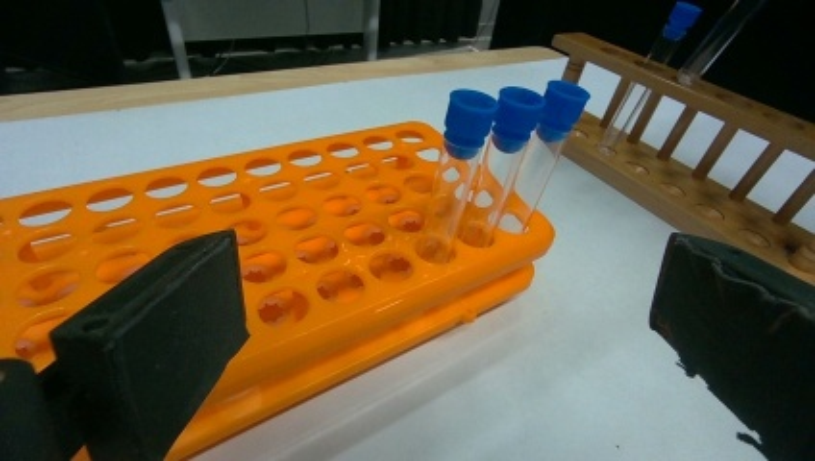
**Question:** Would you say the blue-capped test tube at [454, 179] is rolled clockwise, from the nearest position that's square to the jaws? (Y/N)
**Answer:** Y

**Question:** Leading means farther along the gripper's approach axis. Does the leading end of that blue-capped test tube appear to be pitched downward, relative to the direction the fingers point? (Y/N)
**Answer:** Y

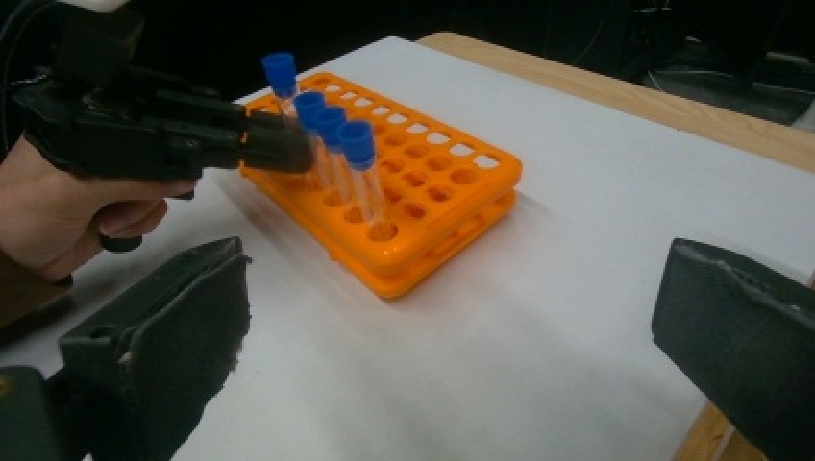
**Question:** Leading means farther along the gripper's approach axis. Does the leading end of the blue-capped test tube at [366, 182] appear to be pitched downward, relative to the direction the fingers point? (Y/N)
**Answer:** Y

